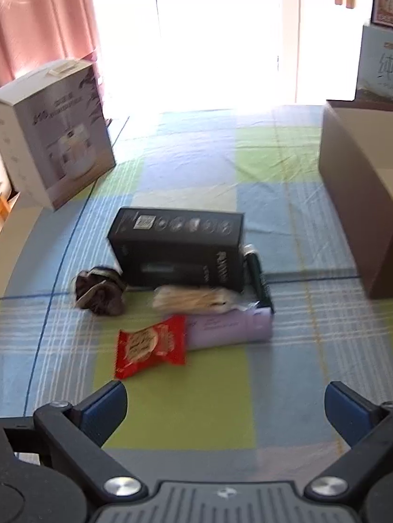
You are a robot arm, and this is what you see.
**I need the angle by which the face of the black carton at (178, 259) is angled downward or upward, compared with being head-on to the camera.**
Downward by 48°.

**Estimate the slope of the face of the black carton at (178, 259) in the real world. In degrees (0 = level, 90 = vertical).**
88°.

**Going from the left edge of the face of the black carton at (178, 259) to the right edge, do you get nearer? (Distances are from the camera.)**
Yes.

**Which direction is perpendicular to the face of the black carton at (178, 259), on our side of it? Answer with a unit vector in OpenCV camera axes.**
(-0.22, 0.72, -0.66)

